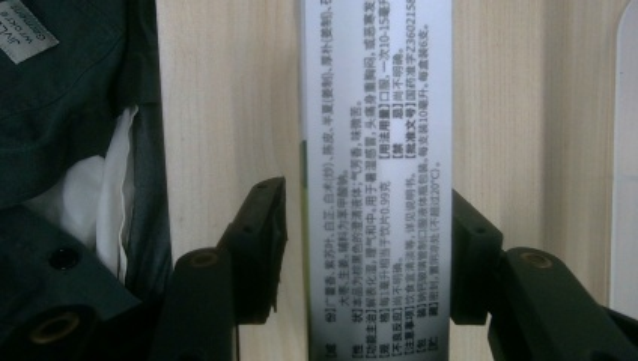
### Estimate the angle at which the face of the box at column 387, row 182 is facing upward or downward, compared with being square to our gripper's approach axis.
Upward by 12°

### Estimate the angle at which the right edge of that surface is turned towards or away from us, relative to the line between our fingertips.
Away from us by 2°

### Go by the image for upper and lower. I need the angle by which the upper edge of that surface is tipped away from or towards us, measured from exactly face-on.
Towards us by 5°

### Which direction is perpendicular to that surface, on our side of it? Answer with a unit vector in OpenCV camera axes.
(0.04, 0.08, -1.00)

